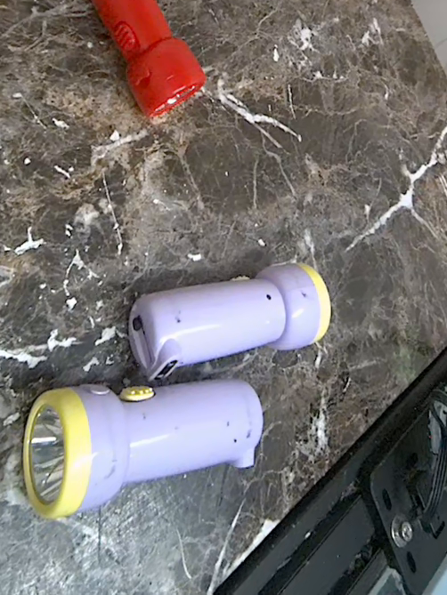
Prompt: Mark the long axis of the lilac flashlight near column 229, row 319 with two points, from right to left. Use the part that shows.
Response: column 328, row 296 and column 129, row 342

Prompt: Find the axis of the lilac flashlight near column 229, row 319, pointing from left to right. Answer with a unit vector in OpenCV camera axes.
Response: [0.81, -0.15, 0.57]

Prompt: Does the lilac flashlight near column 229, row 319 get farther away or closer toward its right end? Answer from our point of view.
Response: farther away

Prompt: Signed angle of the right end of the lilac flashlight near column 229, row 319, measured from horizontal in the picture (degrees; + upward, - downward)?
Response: 13

